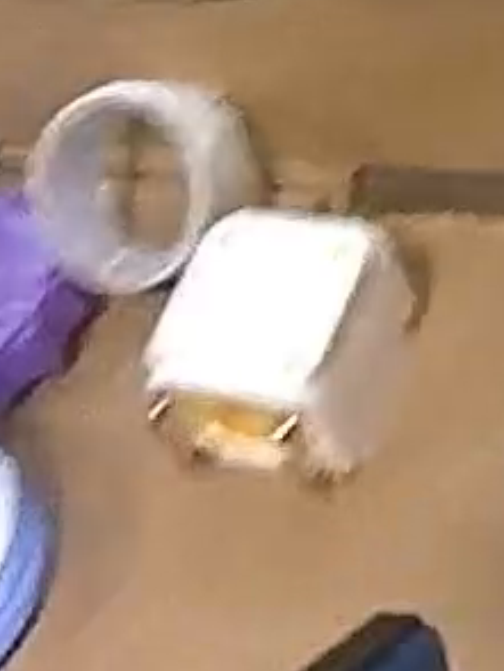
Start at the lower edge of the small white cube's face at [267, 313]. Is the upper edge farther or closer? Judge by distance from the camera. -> Farther.
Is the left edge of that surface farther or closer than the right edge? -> Farther.
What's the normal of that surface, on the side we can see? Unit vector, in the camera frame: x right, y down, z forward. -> [-0.39, -0.51, -0.77]
